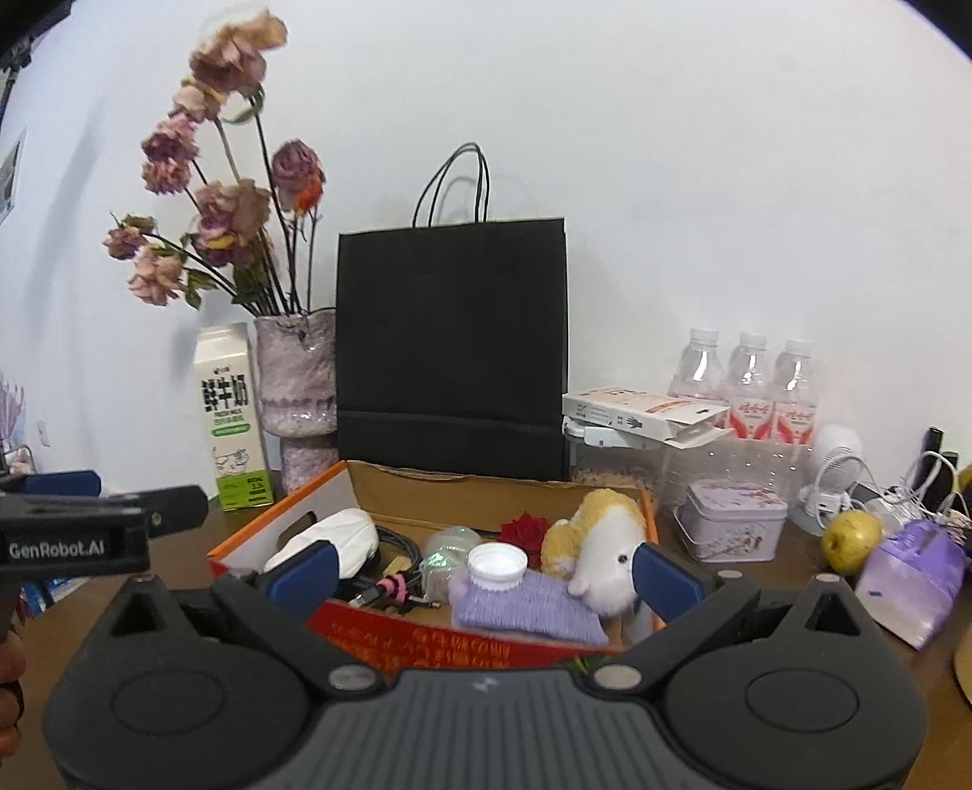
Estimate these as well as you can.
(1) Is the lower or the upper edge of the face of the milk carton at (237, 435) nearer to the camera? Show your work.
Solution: Normal (right, down, forward): (0.42, 0.18, -0.89)
Result: upper
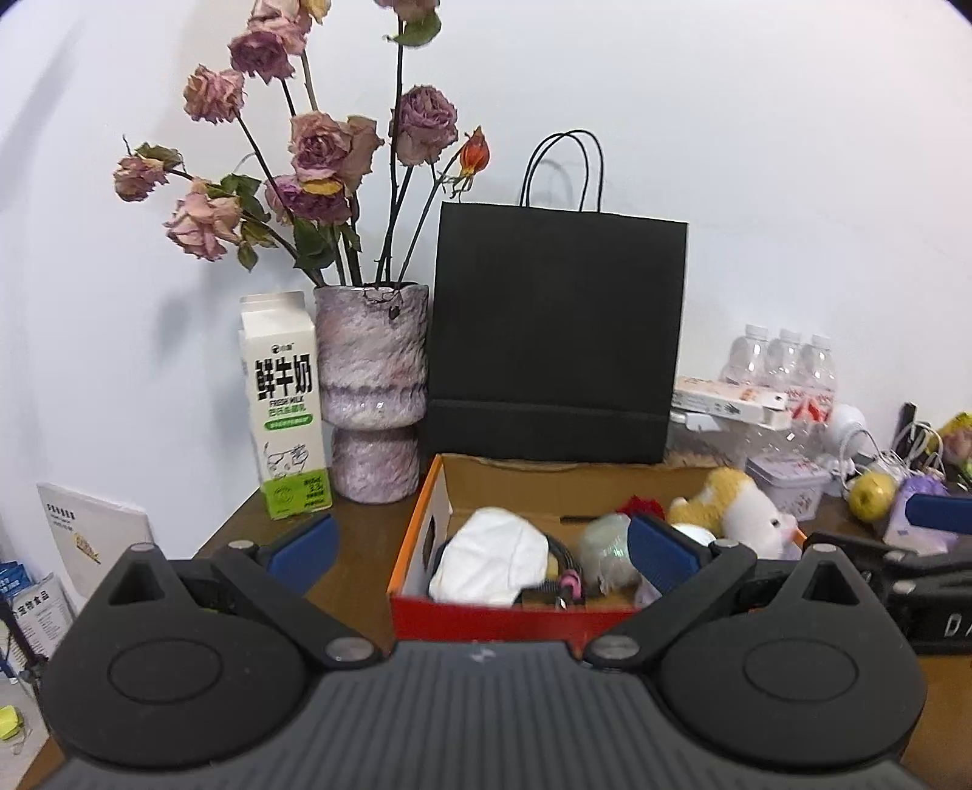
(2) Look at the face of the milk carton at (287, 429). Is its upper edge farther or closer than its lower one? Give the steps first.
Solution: Normal (right, down, forward): (0.58, 0.22, -0.78)
Result: closer
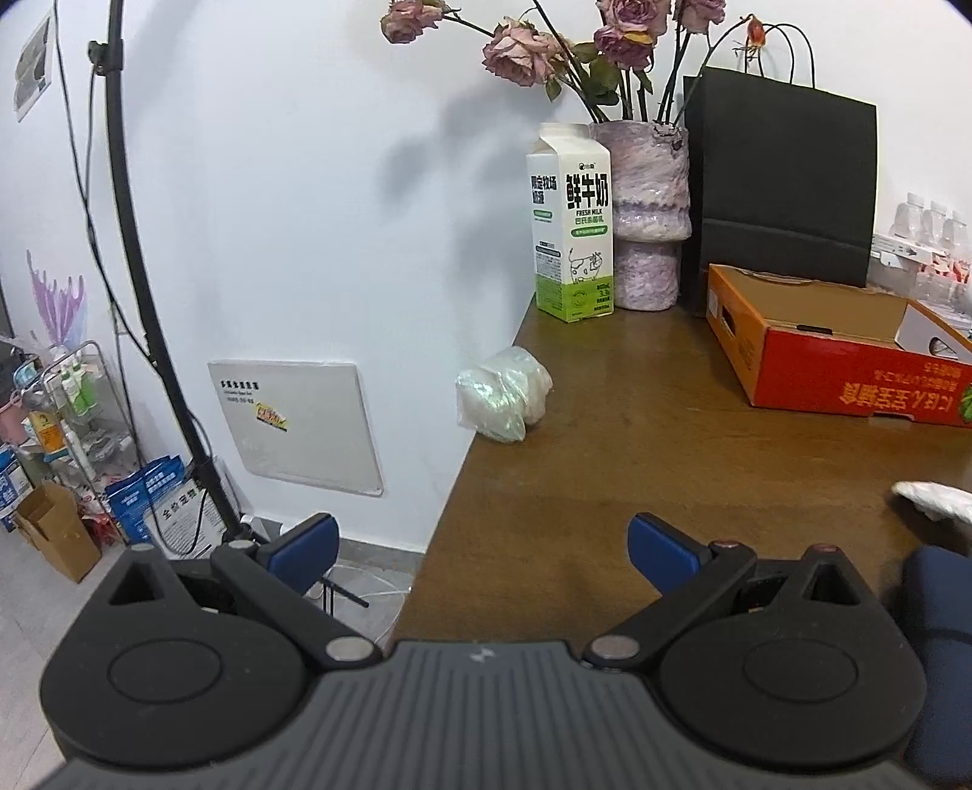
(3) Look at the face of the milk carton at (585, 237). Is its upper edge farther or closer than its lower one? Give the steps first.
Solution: Normal (right, down, forward): (0.40, 0.41, -0.82)
Result: closer
